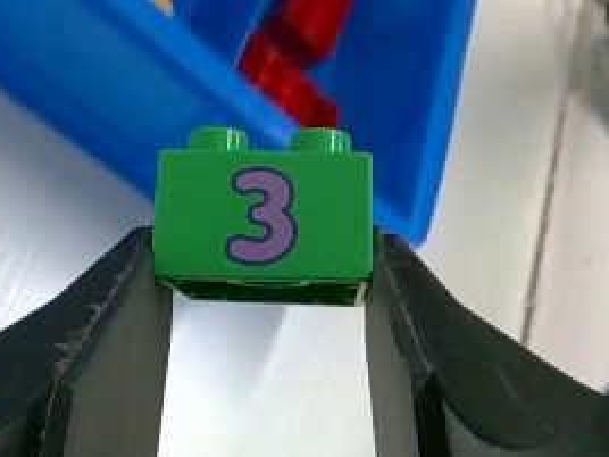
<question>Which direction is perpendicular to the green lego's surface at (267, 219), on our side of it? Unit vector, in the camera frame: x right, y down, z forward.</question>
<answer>x=-0.03, y=-0.19, z=-0.98</answer>
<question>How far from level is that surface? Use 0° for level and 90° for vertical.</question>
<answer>45°</answer>
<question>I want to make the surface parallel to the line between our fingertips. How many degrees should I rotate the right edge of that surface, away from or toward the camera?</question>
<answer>Turn it 2° away from the camera</answer>
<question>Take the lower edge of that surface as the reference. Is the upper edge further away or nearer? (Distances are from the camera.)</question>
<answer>Further away</answer>
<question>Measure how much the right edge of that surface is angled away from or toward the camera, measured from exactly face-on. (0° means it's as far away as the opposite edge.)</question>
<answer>4° toward</answer>
